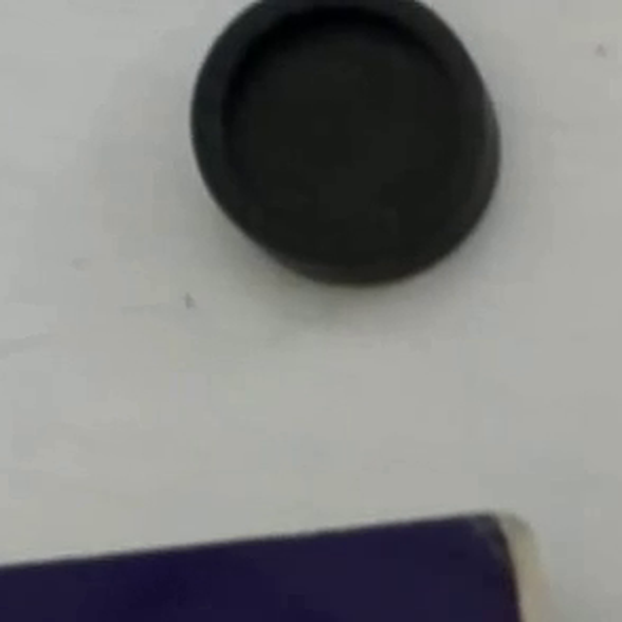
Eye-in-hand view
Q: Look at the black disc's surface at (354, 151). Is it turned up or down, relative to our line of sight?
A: up
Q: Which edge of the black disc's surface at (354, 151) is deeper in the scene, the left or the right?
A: the left edge
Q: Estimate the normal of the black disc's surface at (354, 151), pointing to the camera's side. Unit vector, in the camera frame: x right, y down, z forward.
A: [-0.25, -0.34, -0.91]
